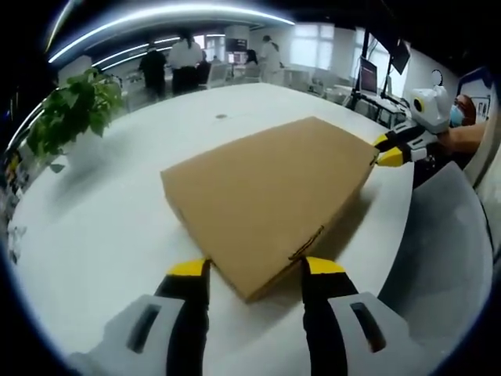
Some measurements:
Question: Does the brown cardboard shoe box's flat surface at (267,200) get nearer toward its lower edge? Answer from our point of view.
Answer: yep

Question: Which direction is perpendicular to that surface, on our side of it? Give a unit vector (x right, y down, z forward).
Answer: x=0.01, y=-0.70, z=-0.72

